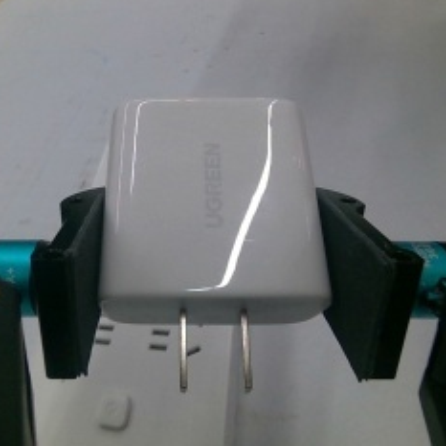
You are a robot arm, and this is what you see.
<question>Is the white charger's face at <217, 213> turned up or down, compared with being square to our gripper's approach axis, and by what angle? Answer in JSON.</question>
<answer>{"direction": "up", "degrees": 44}</answer>
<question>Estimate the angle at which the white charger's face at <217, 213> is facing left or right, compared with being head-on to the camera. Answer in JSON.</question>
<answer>{"direction": "right", "degrees": 5}</answer>
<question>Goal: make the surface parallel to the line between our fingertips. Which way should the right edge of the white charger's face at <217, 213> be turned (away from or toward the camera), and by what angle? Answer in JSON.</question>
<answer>{"turn": "away", "degrees": 1}</answer>
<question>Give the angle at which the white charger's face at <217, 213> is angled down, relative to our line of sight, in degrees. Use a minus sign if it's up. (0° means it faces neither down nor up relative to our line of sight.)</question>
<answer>-27</answer>
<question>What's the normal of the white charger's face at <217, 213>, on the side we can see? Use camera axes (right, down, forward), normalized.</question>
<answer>[0.09, -0.43, -0.90]</answer>
